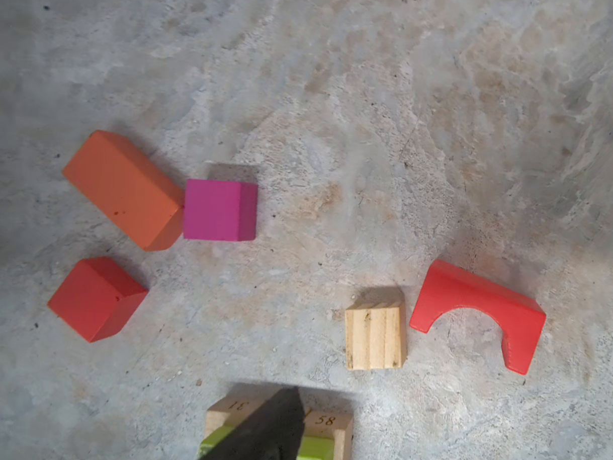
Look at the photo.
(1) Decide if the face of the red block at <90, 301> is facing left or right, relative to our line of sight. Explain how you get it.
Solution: Normal (right, down, forward): x=-0.44, y=0.01, z=-0.90
Result: left
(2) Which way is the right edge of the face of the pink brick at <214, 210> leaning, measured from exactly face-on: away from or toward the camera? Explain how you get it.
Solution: Normal (right, down, forward): x=-0.46, y=0.03, z=-0.89
Result: toward the camera
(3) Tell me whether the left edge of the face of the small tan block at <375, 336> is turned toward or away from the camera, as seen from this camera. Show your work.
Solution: Normal (right, down, forward): x=-0.44, y=0.03, z=-0.90
Result: away from the camera
